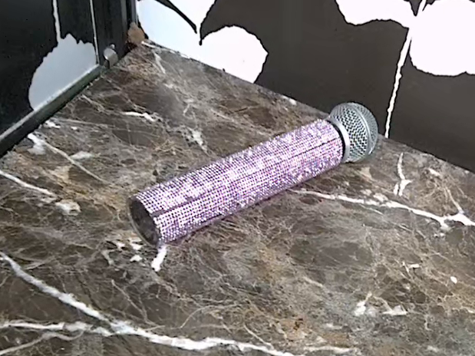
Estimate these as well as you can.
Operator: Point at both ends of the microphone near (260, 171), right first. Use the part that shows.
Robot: (375, 121) and (135, 226)
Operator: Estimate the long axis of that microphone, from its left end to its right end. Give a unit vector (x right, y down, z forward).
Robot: x=0.79, y=-0.35, z=0.51
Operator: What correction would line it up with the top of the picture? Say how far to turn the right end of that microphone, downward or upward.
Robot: turn it 24 degrees down
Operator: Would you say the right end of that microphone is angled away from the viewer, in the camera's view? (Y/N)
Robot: Y
